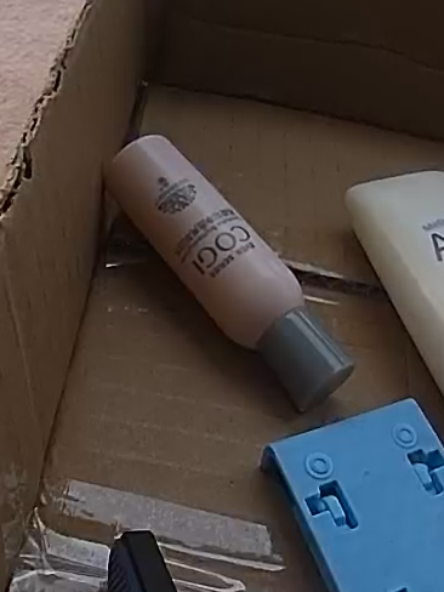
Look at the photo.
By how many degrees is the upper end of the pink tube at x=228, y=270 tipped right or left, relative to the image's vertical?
left by 40 degrees
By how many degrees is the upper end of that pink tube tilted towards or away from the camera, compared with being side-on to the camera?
away by 20 degrees
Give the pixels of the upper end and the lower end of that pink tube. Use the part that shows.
x=122, y=148 and x=329, y=396
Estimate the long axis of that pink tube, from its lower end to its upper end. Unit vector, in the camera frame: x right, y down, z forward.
(-0.61, -0.74, 0.30)
